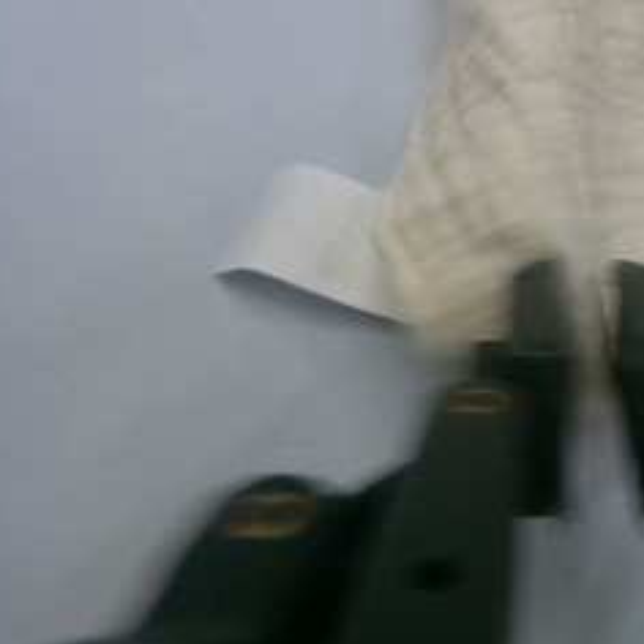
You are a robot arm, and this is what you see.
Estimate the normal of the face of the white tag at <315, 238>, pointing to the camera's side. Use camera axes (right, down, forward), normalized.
[-0.16, -0.43, -0.89]
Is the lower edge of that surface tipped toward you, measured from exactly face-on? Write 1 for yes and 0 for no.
1
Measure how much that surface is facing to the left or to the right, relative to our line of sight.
to the left by 11 degrees
